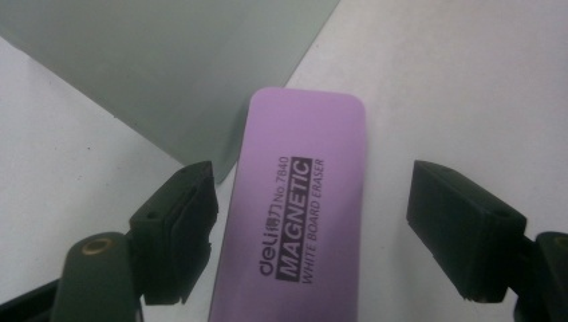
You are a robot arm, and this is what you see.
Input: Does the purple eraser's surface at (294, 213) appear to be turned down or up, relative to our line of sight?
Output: Up
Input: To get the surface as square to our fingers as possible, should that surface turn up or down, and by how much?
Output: Turn it 36° down
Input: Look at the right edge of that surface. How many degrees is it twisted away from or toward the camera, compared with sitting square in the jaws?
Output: 1° toward
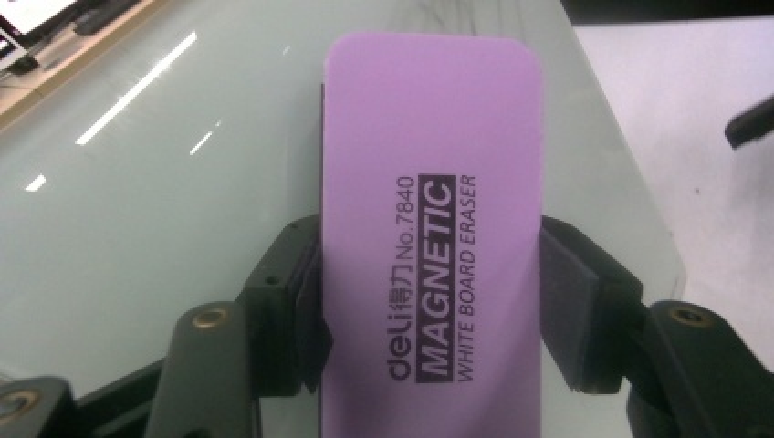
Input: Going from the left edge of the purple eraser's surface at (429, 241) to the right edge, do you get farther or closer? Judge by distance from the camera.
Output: Farther
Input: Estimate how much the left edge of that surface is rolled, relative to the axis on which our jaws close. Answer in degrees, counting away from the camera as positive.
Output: -4
